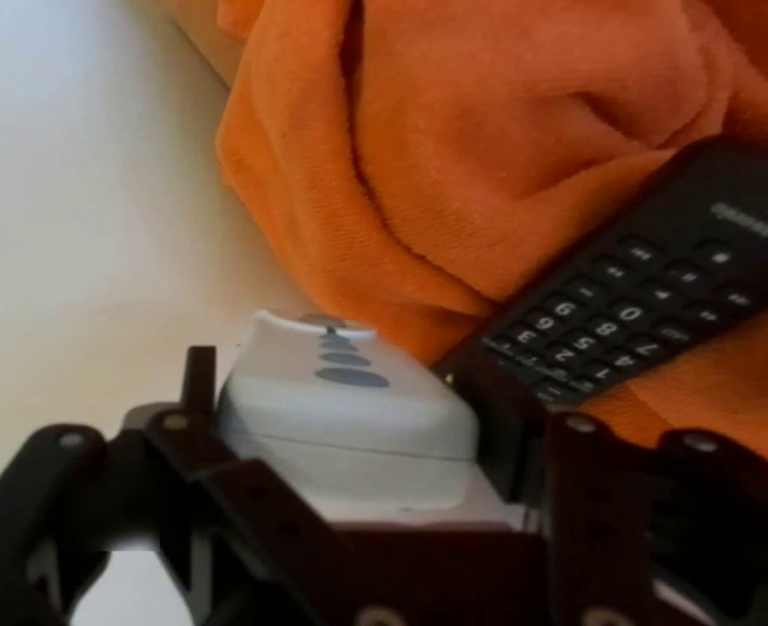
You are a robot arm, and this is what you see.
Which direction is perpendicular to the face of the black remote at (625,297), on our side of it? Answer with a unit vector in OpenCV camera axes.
x=-0.37, y=0.69, z=-0.62
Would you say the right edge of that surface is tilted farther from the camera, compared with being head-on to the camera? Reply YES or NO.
NO
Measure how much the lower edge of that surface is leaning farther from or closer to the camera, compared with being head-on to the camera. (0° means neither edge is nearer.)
43 deg farther from the camera.
